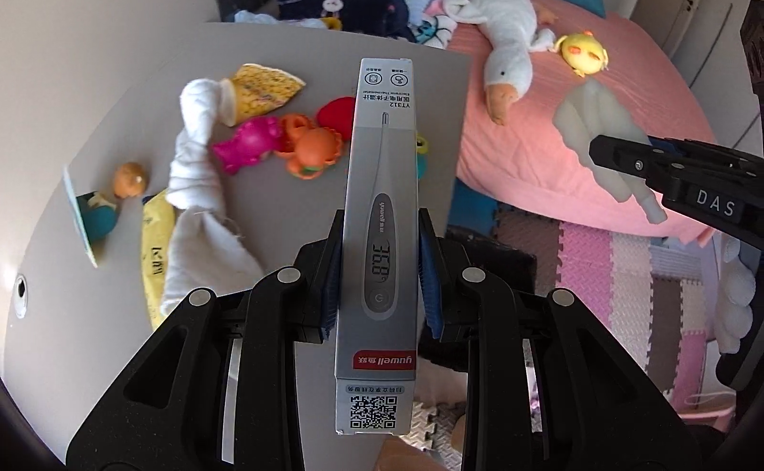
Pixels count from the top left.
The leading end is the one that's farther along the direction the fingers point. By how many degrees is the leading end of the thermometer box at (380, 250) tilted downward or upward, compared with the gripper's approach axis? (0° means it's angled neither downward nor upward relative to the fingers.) 46° up
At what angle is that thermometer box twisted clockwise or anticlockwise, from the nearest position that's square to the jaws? 3° clockwise
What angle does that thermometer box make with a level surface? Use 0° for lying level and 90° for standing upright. 9°
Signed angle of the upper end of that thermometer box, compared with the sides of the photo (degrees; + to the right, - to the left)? 2
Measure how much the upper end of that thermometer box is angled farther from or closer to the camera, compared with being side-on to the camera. 16° farther
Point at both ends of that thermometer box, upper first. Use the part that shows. (387, 58) and (372, 435)
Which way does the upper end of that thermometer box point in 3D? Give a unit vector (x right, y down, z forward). x=0.04, y=-0.97, z=0.23
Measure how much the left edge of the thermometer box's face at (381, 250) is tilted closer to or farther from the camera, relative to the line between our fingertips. 2° closer
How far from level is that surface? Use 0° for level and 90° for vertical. 9°
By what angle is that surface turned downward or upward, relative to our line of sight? 10° up
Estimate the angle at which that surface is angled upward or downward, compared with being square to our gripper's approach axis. 44° up
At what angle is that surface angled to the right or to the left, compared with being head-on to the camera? 3° right
